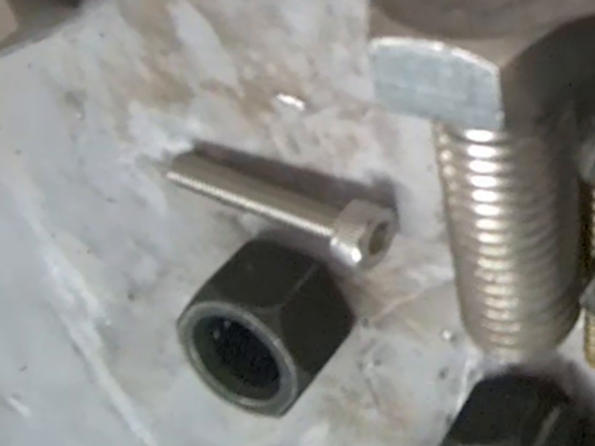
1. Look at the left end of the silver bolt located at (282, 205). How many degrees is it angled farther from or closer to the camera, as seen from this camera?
34 degrees farther
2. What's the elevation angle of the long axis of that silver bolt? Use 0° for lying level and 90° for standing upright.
3 degrees
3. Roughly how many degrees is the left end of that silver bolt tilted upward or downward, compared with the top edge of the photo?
21 degrees up
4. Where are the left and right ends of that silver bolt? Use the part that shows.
(168, 161) and (388, 246)
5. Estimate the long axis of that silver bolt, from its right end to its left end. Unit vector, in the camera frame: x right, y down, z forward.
[-0.77, -0.34, 0.54]
